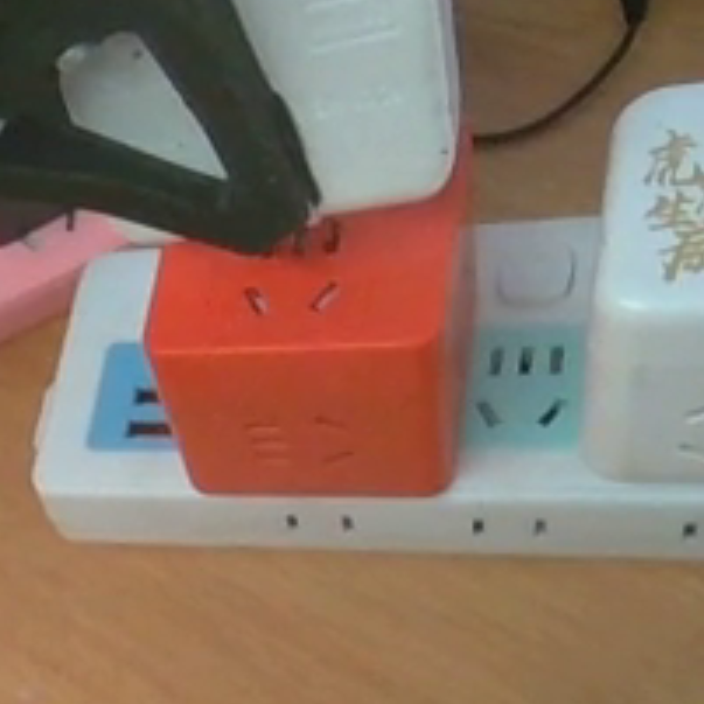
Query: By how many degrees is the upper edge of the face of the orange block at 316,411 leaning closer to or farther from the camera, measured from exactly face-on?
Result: 58 deg closer
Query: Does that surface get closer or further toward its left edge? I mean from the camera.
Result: further
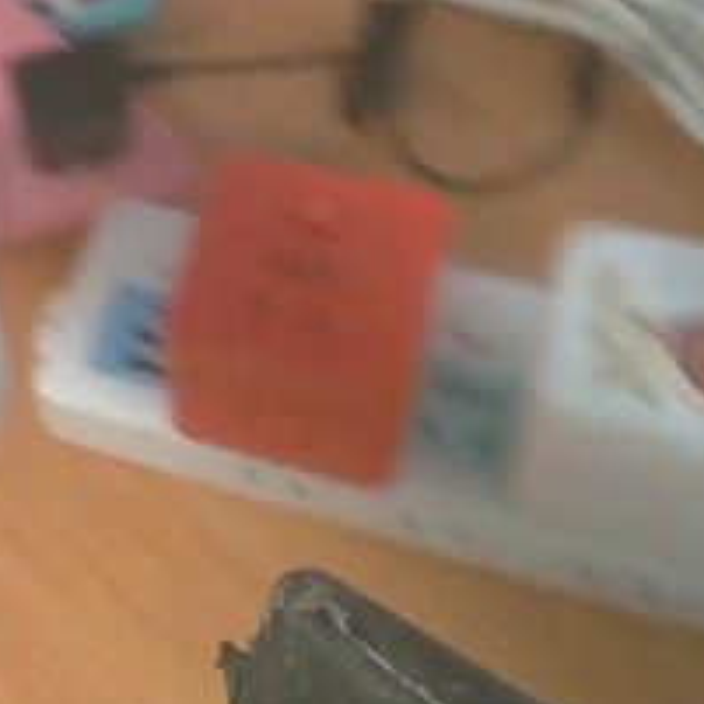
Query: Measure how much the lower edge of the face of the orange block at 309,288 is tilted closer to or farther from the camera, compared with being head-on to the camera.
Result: 33 deg closer
